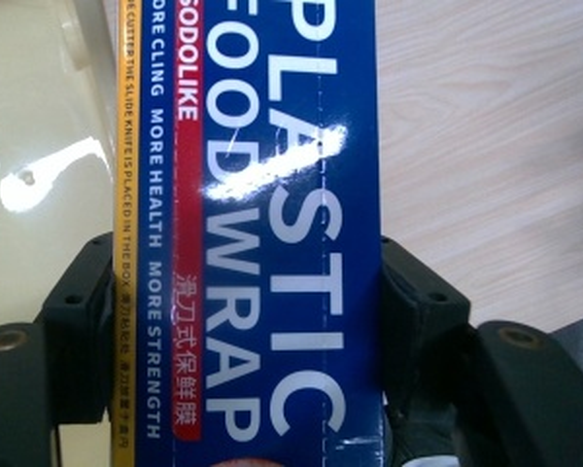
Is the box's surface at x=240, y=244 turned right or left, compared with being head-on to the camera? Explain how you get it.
Normal (right, down, forward): [0.28, -0.10, -0.96]
Result: right
